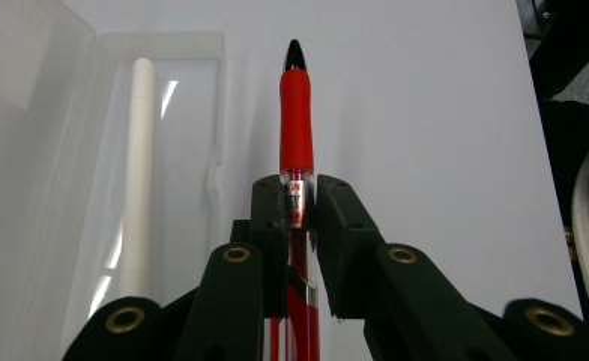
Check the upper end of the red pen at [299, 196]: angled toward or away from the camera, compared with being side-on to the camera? Away.
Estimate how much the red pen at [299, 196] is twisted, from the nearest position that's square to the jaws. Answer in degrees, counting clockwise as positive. -1
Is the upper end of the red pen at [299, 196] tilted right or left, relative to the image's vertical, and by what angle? 2 deg left.
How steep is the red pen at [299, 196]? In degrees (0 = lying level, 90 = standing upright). 7 deg.
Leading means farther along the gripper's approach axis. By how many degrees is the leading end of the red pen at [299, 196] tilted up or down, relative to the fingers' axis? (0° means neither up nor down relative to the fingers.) 58 deg up.
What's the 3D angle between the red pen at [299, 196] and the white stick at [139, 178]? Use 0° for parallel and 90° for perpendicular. 9 deg.
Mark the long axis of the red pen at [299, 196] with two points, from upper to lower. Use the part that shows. [294, 39] and [304, 360]
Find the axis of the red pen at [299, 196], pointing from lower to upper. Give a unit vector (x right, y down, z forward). (-0.03, -0.97, 0.26)
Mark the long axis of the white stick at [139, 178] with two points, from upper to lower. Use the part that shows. [144, 60] and [134, 298]
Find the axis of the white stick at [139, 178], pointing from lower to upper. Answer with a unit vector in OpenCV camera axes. (-0.13, -0.92, 0.36)
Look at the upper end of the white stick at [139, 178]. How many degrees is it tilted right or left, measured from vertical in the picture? 3 deg right.
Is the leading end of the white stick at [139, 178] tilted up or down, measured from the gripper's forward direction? Up.
